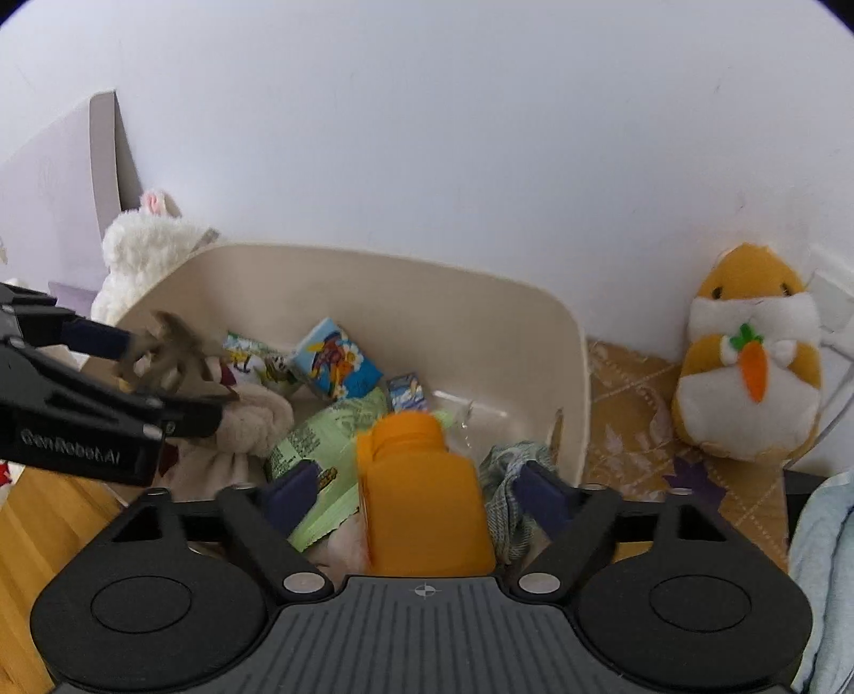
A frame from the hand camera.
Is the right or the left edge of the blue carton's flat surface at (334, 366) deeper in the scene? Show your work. Normal (right, down, forward): [0.56, -0.30, -0.78]
Result: the right edge
